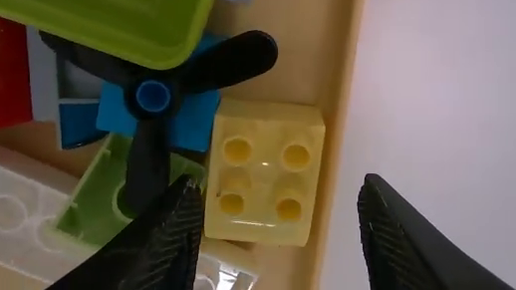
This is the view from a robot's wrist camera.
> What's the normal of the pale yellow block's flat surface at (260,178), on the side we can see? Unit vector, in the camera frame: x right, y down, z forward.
(0.04, 0.35, -0.93)
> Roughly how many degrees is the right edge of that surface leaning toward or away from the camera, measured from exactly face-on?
3 deg away
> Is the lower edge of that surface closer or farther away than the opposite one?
farther away
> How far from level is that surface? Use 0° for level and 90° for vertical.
4 deg
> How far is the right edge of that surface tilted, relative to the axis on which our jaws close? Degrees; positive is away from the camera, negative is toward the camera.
5
